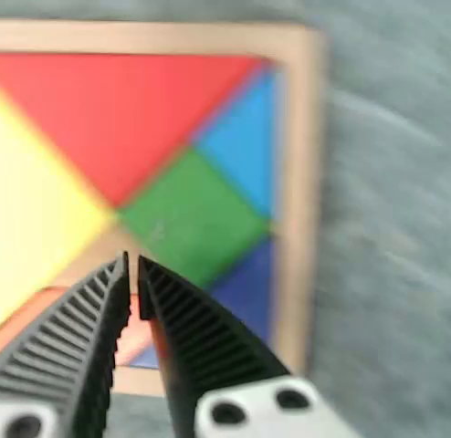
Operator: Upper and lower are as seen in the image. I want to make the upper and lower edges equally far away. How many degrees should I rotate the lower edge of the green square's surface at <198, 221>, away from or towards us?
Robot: turn it towards us by 5°
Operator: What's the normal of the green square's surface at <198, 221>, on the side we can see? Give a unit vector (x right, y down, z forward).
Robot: x=0.07, y=0.09, z=-0.99
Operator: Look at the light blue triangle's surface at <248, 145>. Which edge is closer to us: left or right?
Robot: left
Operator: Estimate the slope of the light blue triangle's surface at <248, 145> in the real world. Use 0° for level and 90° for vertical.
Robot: 2°
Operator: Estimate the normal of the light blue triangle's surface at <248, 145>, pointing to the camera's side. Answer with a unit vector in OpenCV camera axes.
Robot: x=0.10, y=0.09, z=-0.99
